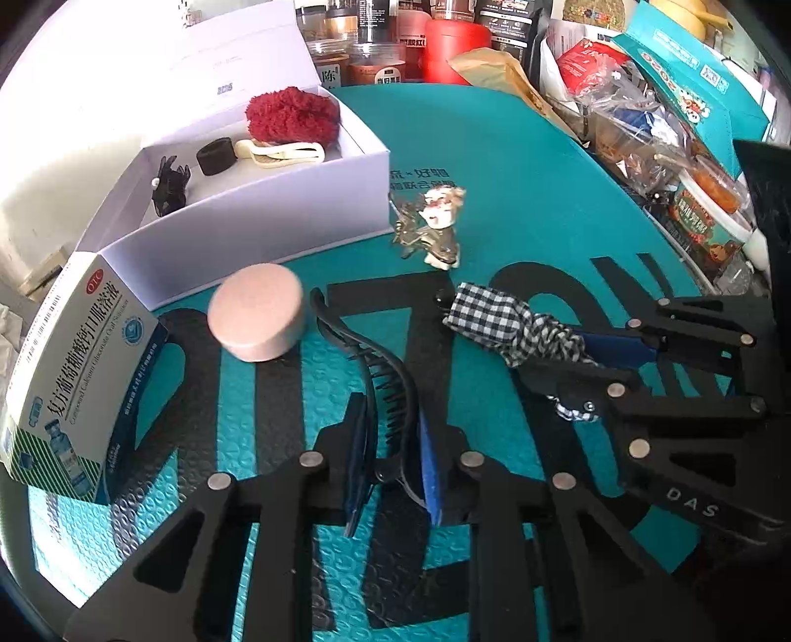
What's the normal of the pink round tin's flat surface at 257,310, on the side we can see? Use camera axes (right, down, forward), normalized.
[0.03, -0.50, -0.86]
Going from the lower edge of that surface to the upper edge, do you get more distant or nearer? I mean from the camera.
More distant
